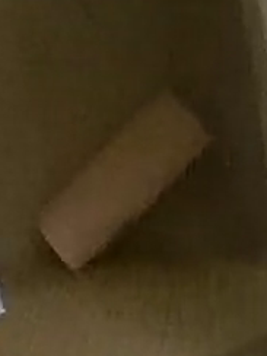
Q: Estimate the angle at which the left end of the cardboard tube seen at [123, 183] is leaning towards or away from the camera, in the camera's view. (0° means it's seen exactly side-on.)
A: 9 degrees away from the camera
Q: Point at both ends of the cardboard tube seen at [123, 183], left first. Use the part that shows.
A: [51, 252] and [193, 111]
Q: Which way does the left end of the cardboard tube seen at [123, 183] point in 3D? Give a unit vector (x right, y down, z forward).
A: x=-0.71, y=0.69, z=0.14
